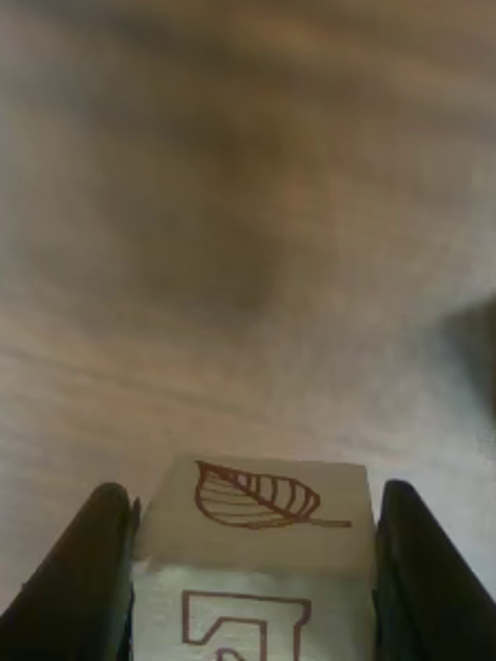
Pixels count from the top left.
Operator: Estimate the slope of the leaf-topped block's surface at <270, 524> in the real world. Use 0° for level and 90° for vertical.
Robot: 79°
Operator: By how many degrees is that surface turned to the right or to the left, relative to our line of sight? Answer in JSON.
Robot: {"direction": "right", "degrees": 5}
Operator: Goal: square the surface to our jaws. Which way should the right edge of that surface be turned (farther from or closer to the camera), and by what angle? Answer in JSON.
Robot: {"turn": "closer", "degrees": 3}
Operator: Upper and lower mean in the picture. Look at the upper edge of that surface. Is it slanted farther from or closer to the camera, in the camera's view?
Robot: Farther
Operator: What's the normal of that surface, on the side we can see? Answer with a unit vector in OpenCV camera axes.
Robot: (0.05, -0.90, -0.42)
